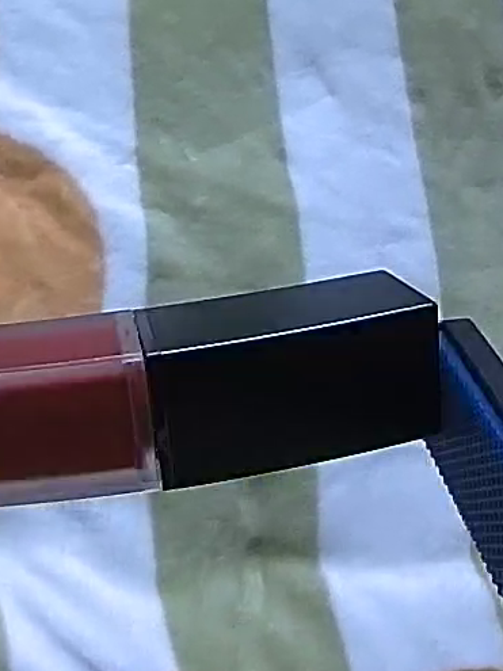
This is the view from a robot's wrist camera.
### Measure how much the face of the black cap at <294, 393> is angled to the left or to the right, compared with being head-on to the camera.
18° right

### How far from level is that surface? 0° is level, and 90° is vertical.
22°

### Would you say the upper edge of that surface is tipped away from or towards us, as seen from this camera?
Towards

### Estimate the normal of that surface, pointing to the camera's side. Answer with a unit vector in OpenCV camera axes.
[0.25, 0.24, -0.94]

